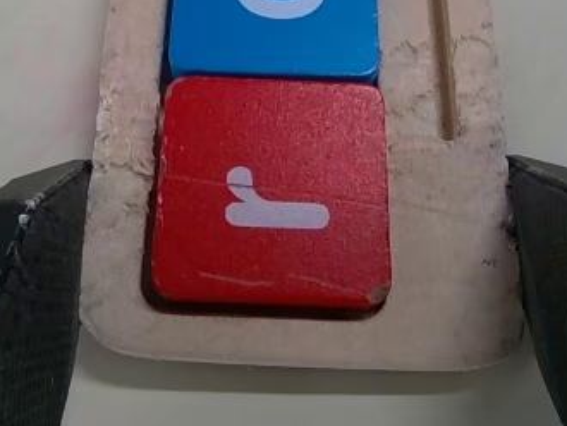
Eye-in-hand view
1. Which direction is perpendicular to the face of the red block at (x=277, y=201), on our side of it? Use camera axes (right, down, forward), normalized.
[0.13, -0.23, -0.97]
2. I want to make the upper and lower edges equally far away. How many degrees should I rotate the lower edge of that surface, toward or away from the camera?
turn it away from the camera by 14 deg
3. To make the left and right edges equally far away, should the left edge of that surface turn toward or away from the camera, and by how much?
turn it away from the camera by 7 deg
